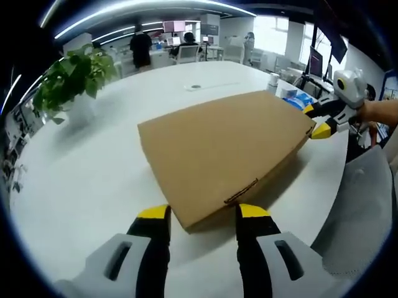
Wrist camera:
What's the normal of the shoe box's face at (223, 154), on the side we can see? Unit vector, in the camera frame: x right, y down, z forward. (-0.03, -0.68, -0.73)
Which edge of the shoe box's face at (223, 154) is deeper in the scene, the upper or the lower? Upper.
